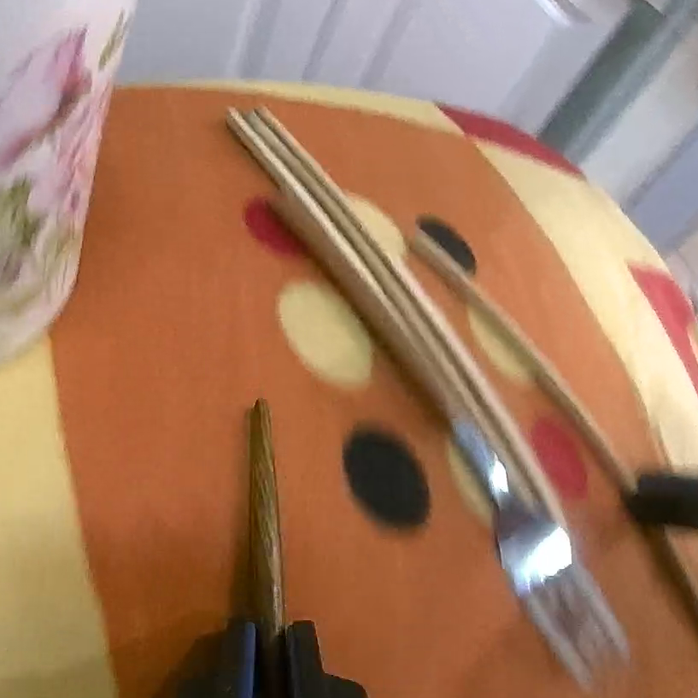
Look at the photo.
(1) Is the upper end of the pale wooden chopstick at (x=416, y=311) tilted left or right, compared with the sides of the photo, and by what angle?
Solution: 37° left
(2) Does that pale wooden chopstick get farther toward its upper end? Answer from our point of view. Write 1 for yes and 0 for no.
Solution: 1
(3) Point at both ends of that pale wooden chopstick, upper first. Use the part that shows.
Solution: (x=245, y=115) and (x=556, y=531)
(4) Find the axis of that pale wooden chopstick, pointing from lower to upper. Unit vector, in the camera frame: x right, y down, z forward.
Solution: (-0.53, -0.78, 0.33)
